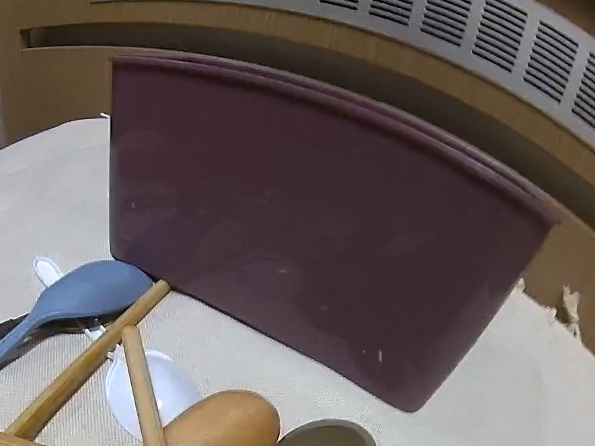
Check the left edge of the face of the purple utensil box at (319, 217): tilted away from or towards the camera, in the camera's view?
Away from the camera.
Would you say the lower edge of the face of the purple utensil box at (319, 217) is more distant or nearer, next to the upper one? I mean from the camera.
More distant.
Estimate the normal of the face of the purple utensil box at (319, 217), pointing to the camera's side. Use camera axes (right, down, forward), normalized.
x=-0.37, y=0.34, z=-0.86
